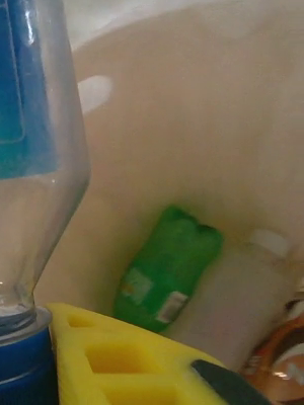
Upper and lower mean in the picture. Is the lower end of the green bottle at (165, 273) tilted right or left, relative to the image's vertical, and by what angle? 31° left.
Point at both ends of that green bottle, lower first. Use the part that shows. (132, 328) and (199, 218)
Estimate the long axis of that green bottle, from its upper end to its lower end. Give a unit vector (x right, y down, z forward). (-0.49, 0.84, -0.22)
